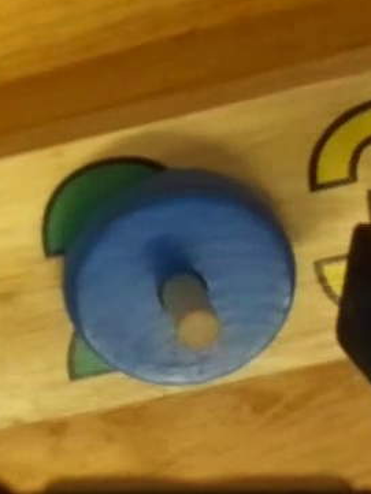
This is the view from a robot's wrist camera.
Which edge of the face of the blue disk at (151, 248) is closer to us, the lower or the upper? upper
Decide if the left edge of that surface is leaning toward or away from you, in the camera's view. toward
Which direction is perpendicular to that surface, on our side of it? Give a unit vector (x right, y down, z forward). (0.22, 0.46, -0.86)
